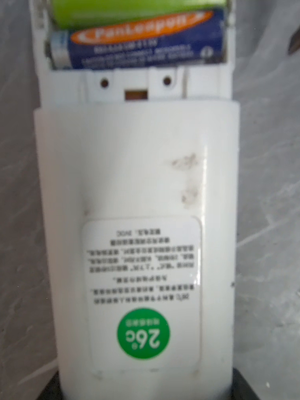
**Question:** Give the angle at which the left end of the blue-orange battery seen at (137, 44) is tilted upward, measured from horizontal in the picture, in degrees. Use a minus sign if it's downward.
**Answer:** -7

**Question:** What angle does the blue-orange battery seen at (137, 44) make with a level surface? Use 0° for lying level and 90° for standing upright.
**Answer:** 11 degrees.

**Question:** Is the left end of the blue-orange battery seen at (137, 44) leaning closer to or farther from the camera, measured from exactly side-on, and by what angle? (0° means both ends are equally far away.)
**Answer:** 3 degrees farther.

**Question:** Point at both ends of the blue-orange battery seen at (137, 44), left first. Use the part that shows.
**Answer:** (51, 55) and (224, 34)

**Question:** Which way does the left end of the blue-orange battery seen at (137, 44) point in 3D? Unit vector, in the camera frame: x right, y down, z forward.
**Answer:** [-1.00, 0.08, 0.05]

